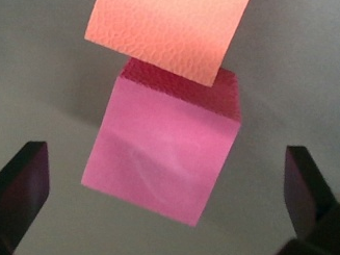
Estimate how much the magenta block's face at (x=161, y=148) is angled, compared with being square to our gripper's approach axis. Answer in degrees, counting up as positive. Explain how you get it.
Normal (right, down, forward): [-0.10, 0.46, -0.88]
Fingers: [0.05, -0.35, 0.93]
Result: -6

